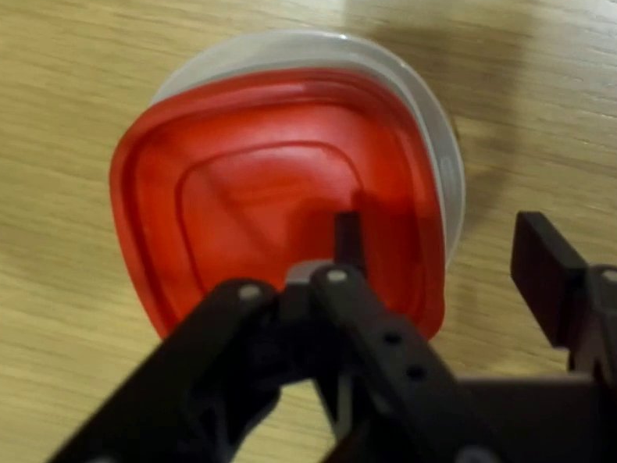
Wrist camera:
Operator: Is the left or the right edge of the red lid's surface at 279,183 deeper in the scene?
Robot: left
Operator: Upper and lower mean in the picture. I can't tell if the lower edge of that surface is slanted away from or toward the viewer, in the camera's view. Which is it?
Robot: away
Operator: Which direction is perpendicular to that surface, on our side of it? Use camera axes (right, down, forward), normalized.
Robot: x=-0.14, y=0.52, z=-0.84
